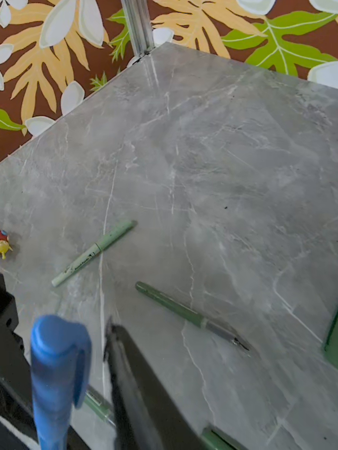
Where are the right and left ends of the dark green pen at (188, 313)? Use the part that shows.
(251, 347) and (135, 284)
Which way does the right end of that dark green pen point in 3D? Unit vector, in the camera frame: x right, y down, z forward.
x=0.89, y=0.30, z=-0.35
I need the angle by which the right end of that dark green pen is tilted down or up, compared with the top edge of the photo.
29° down
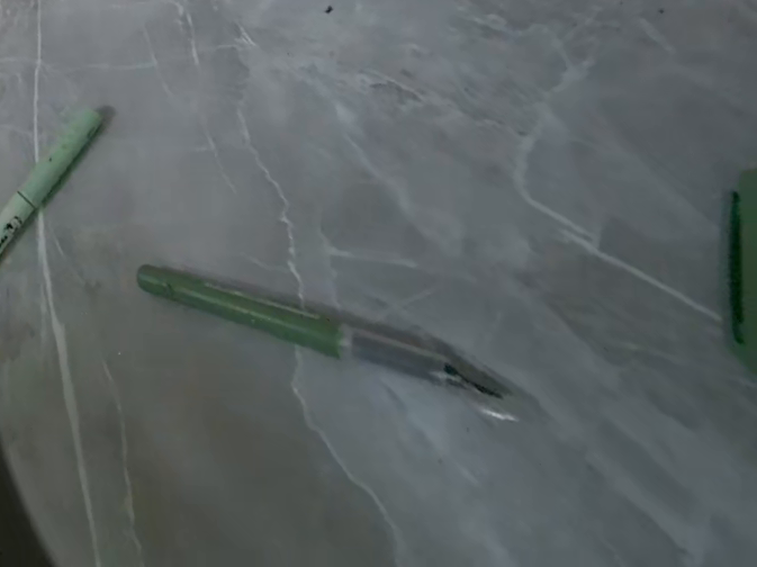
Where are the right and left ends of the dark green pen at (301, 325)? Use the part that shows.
(505, 386) and (137, 276)
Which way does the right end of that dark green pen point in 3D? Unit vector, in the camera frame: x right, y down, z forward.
x=0.94, y=0.11, z=-0.32
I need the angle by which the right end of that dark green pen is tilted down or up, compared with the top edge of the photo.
17° down
